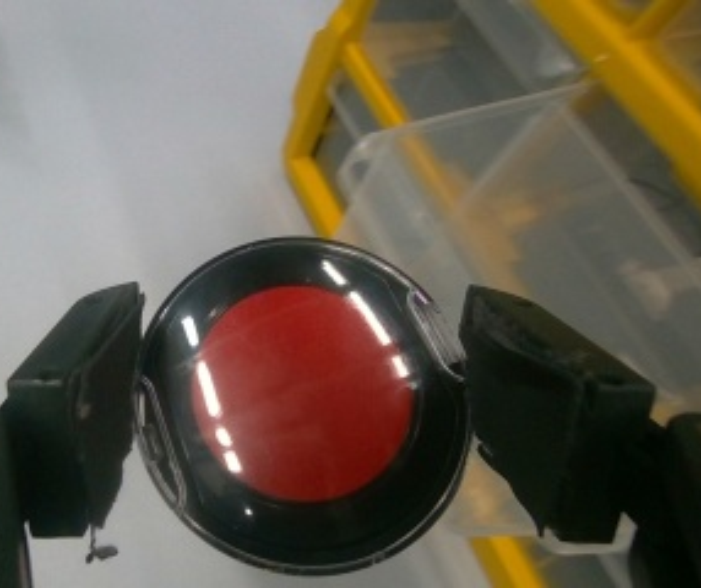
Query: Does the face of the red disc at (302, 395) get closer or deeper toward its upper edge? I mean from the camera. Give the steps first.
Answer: Normal (right, down, forward): [0.17, -0.43, -0.89]
Result: deeper
